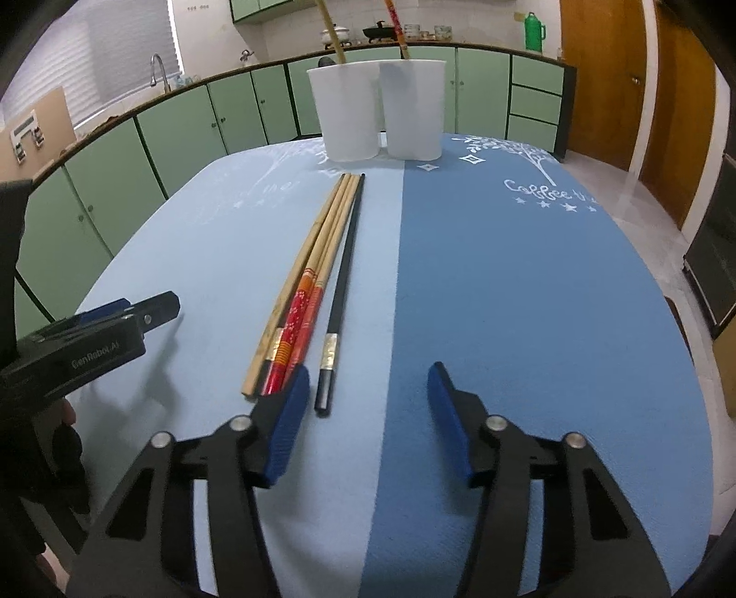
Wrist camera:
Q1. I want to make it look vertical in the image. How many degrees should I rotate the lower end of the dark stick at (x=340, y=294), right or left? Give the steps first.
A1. Ends: lower (x=320, y=416); upper (x=364, y=173)
Result: Turn it 10 deg right.

